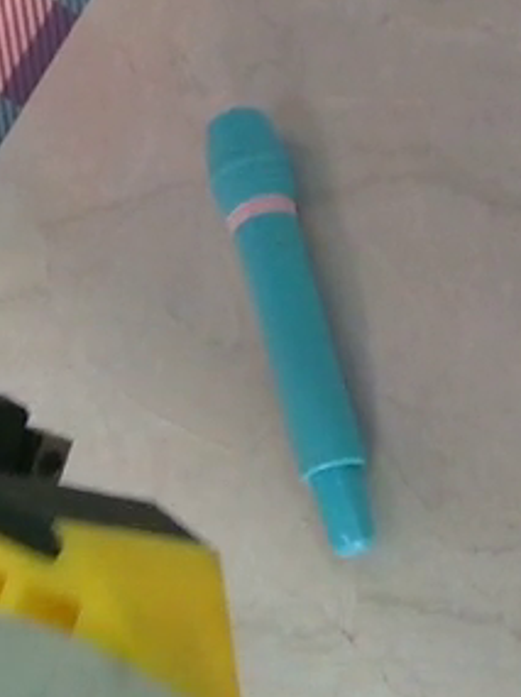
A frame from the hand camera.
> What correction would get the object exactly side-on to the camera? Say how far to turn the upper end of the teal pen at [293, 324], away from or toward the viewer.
Turn it toward the viewer by 22 deg
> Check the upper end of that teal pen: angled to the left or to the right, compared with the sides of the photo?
Left
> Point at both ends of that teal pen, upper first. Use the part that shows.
[230, 109] and [362, 554]
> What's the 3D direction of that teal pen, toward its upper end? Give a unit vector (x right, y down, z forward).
x=-0.25, y=-0.91, z=0.34
